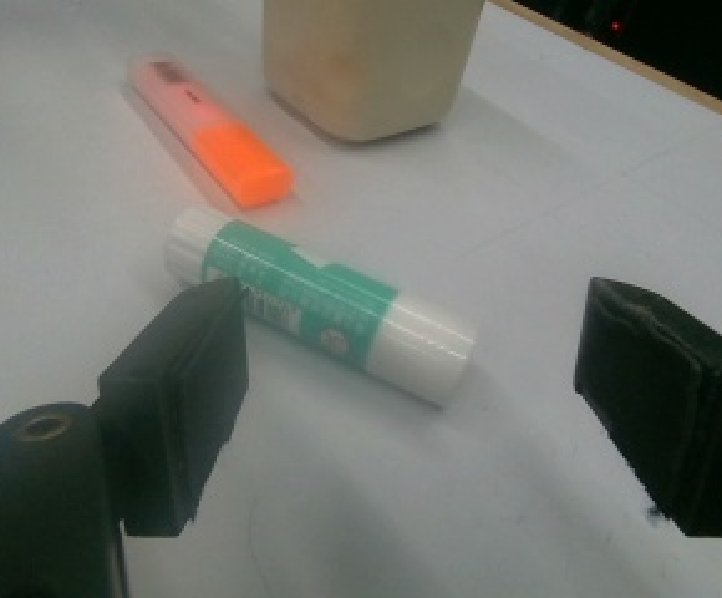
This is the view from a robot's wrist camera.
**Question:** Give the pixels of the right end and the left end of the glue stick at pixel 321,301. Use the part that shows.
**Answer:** 462,376 and 175,223

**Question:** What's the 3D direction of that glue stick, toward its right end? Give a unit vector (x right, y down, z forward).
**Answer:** x=0.87, y=0.45, z=-0.21

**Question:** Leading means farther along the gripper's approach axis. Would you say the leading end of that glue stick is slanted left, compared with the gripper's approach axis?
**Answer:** Yes

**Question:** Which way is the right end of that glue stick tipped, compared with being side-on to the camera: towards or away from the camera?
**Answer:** Towards the camera

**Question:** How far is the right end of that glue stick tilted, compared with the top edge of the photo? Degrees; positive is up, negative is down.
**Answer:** -28

